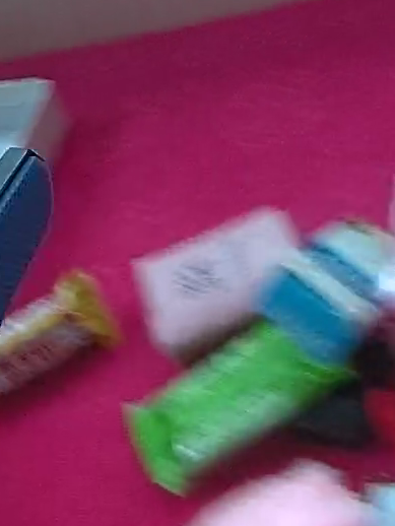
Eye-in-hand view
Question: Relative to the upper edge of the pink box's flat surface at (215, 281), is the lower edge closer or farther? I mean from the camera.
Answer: Closer

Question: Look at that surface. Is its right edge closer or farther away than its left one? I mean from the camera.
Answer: Closer

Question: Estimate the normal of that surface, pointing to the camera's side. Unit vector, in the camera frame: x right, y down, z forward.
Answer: x=-0.34, y=-0.56, z=-0.75

